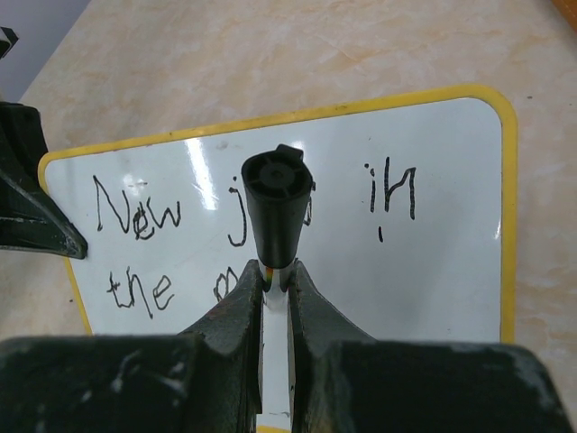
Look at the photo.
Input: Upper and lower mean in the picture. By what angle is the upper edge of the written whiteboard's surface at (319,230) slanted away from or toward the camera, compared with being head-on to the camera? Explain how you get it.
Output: Normal (right, down, forward): (-0.34, 0.26, -0.90)
Result: 18 deg toward the camera
